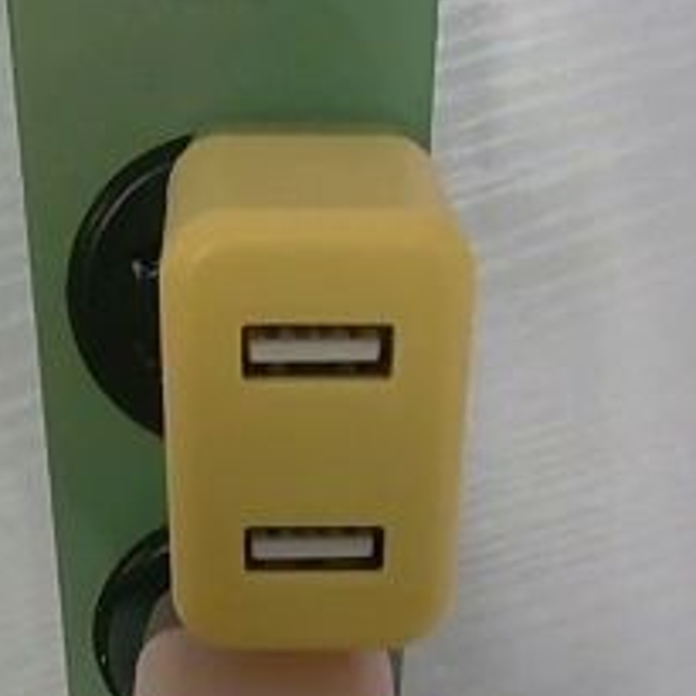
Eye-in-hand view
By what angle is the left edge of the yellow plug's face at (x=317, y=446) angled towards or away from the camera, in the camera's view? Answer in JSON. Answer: {"direction": "towards", "degrees": 3}
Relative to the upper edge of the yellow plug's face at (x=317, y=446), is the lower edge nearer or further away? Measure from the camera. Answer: Further away
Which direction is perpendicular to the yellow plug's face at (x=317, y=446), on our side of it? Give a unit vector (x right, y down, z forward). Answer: (0.07, 0.29, -0.95)
